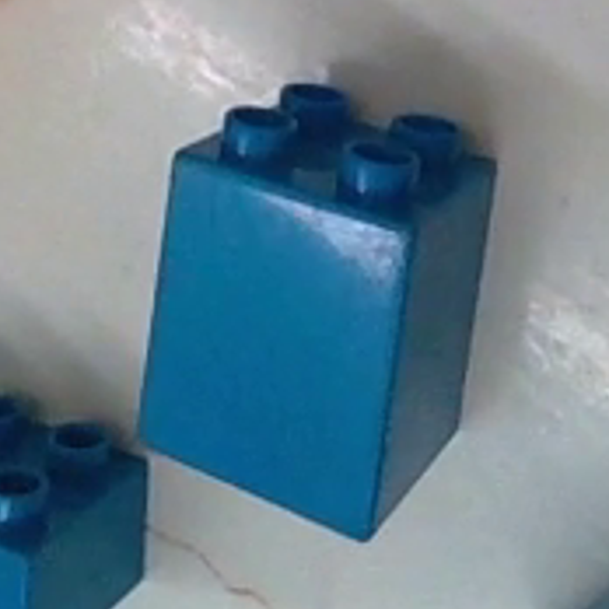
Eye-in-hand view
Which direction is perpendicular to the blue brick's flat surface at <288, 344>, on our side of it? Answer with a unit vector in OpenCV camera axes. [-0.42, 0.31, -0.85]
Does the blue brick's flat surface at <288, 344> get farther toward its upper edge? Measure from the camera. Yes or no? no
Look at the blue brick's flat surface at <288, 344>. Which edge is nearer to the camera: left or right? the right edge
